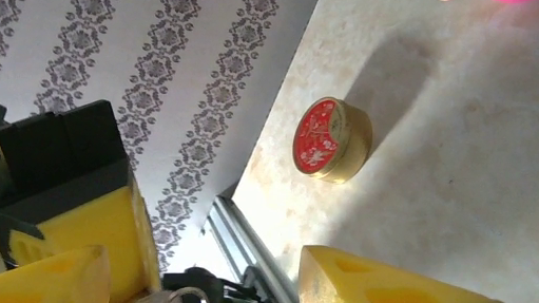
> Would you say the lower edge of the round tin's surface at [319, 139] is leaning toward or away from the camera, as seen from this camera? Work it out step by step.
Normal (right, down, forward): (-0.82, -0.31, -0.48)
Result: toward
